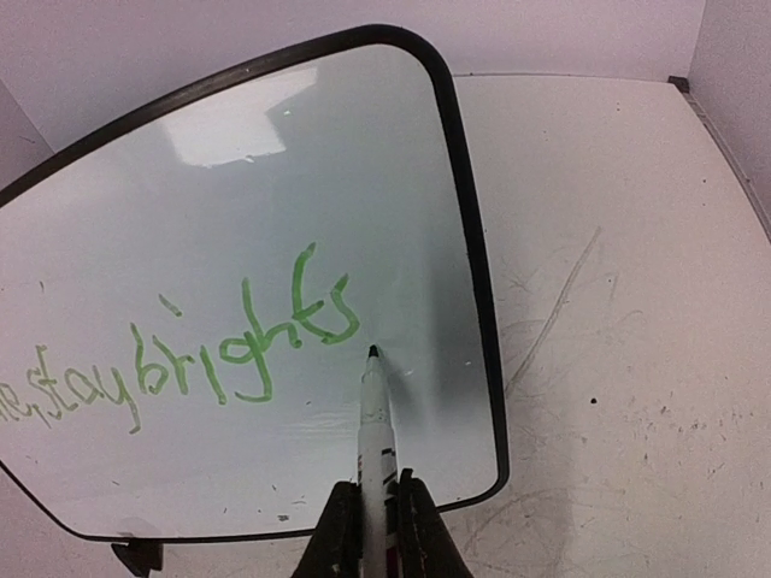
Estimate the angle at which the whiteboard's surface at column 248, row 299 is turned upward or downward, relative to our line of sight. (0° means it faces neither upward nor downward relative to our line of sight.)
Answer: 28° down
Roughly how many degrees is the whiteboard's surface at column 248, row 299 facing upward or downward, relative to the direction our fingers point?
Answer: 0°
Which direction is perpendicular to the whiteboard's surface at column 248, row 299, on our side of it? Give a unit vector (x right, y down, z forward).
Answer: x=0.06, y=0.43, z=-0.90
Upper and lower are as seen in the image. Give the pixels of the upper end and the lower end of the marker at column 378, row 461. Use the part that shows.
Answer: column 376, row 346 and column 380, row 577
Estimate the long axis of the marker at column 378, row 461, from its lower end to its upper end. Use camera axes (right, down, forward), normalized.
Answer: x=-0.03, y=-0.37, z=0.93
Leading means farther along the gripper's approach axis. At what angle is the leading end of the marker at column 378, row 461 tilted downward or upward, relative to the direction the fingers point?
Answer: 4° down
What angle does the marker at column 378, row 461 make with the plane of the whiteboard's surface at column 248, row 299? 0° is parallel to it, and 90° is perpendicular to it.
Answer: 86°
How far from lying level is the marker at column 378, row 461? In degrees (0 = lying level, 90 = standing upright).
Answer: 34°
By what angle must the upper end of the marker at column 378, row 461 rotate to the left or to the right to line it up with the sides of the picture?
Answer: turn it 1° right
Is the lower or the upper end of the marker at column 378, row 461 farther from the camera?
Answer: upper
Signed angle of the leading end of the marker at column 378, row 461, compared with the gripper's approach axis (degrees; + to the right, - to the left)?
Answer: 0
